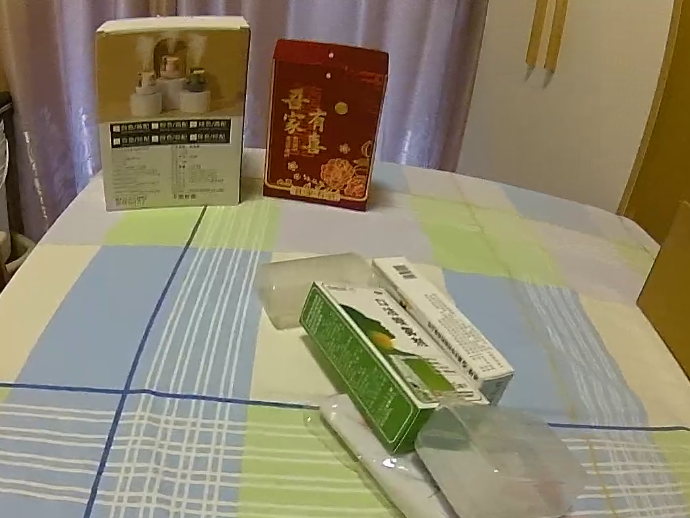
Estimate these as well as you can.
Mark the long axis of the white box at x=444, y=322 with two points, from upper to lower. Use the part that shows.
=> x=376, y=256 and x=509, y=391
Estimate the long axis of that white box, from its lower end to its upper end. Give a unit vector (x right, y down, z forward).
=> x=-0.48, y=-0.49, z=0.73
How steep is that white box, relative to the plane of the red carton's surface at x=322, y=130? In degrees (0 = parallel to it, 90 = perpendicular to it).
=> 56°
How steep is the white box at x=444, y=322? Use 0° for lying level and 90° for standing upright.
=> 0°
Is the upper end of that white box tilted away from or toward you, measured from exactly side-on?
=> away from me
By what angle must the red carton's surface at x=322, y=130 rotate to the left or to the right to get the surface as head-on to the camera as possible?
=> turn it 7° to the right
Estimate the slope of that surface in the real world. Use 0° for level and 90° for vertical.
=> 90°
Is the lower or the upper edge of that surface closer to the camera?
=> the upper edge
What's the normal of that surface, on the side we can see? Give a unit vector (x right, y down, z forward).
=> x=-0.09, y=0.47, z=-0.88
